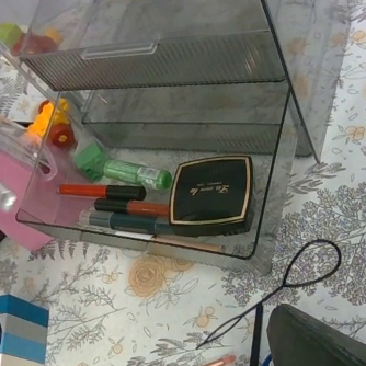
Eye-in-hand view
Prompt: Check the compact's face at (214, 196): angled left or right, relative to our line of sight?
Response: left

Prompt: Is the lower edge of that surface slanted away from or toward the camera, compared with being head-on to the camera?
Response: toward

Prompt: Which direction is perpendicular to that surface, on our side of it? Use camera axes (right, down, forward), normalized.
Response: x=-0.32, y=-0.55, z=-0.77

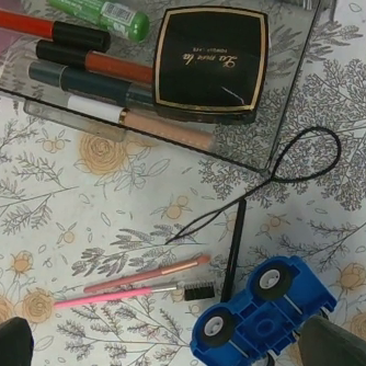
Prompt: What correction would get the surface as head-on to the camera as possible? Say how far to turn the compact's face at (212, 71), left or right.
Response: turn it 4 deg right

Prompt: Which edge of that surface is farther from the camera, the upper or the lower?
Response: upper

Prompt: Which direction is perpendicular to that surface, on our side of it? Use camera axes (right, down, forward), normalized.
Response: x=-0.12, y=-0.20, z=-0.97

